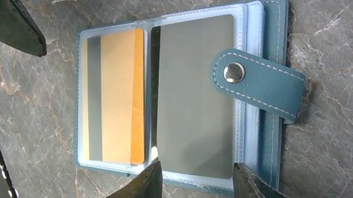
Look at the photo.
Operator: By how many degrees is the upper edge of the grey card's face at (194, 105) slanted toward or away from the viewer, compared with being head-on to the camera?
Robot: 1 deg away from the viewer.
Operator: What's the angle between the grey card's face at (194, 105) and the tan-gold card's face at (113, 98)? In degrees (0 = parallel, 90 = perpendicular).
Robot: 2 deg.
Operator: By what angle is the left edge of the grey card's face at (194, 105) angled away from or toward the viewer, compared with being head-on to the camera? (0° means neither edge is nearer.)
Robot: 29 deg away from the viewer.
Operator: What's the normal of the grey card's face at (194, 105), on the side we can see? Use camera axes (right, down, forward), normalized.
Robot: (-0.54, -0.03, -0.84)
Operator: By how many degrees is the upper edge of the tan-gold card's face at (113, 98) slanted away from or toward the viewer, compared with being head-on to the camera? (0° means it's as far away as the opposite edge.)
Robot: 5 deg away from the viewer.
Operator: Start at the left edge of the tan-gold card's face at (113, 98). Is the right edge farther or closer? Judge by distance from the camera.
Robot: Closer.
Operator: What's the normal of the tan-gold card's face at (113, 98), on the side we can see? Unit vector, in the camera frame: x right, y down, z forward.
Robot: (-0.54, -0.07, -0.84)
